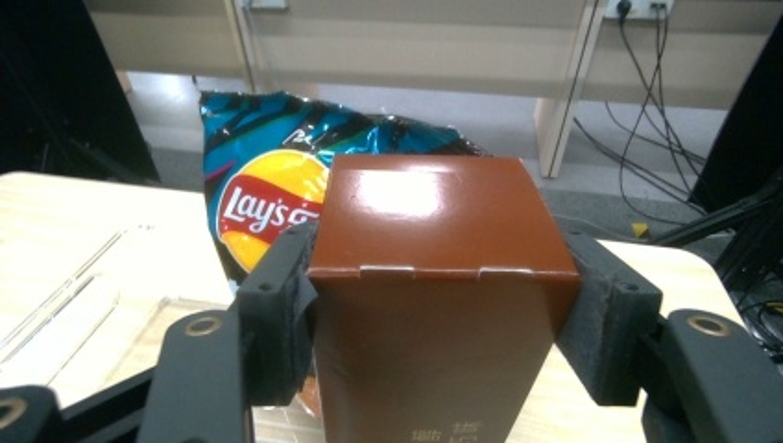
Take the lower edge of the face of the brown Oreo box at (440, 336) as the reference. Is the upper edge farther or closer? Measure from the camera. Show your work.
Normal (right, down, forward): (0.03, 0.54, -0.84)
Result: closer

